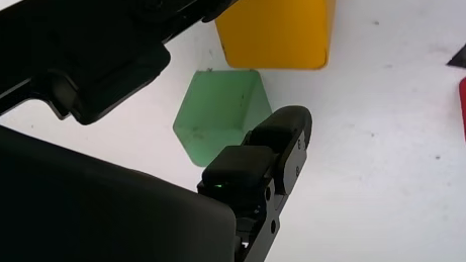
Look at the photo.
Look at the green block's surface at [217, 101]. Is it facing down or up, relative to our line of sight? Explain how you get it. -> Normal (right, down, forward): [-0.26, -0.62, -0.74]
Result: Up
